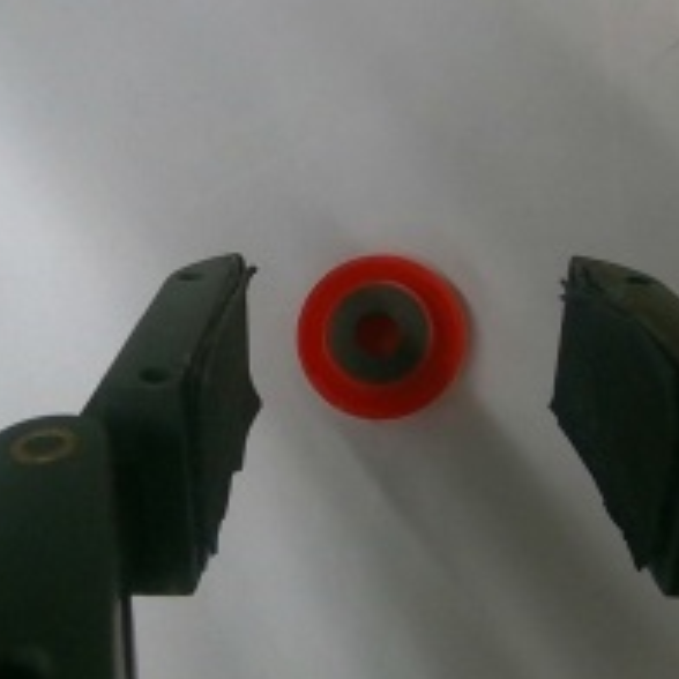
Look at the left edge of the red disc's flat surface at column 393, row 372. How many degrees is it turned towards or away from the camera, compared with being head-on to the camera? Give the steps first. Normal (right, down, forward): x=-0.08, y=-0.17, z=-0.98
Result: 1 deg away
